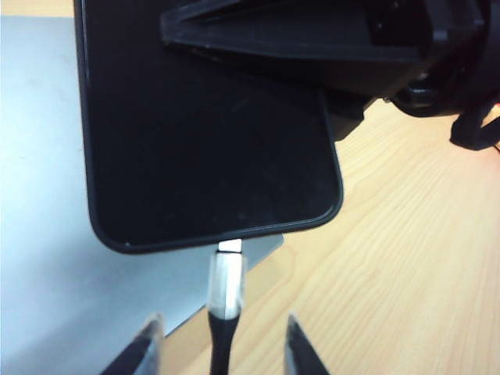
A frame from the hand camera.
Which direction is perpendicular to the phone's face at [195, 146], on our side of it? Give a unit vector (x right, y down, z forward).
(0.16, -0.22, -0.96)
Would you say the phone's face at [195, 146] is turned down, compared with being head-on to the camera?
Nope
